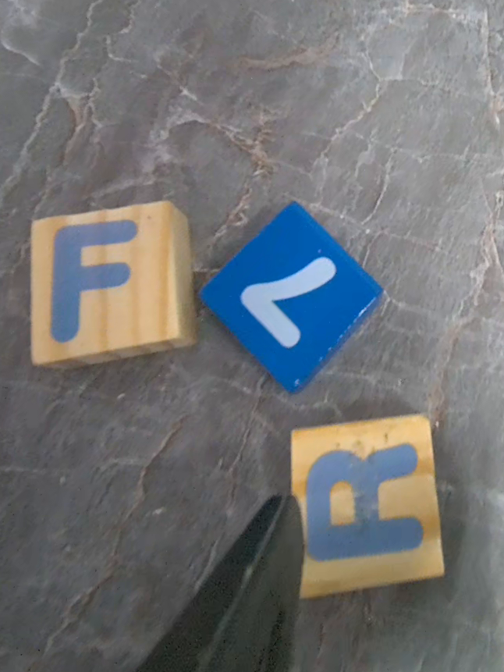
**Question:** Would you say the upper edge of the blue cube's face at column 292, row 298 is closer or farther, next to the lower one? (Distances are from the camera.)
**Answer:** farther

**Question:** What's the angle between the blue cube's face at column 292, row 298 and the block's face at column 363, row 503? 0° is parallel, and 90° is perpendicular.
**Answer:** 0 degrees

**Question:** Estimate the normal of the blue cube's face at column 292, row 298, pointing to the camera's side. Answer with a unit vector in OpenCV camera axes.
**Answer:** (-0.19, -0.11, -0.98)

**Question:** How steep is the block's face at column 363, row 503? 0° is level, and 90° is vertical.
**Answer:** 0 degrees

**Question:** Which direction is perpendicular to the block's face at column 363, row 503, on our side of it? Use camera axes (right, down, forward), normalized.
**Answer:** (-0.19, -0.11, -0.98)

